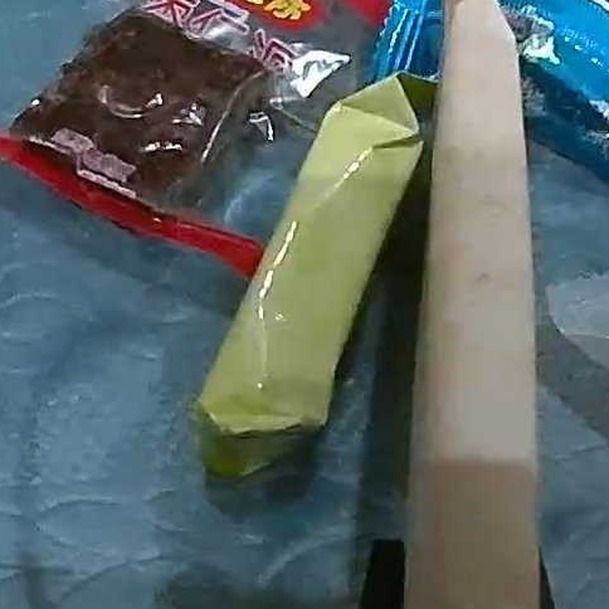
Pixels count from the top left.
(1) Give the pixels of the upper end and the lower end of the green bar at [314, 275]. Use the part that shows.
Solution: [406, 70] and [231, 484]
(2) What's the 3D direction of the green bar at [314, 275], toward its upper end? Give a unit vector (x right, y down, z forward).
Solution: (0.37, -0.90, 0.22)
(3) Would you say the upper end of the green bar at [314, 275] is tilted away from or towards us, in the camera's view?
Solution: Away.
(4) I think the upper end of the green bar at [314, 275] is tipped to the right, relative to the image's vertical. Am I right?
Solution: Yes.
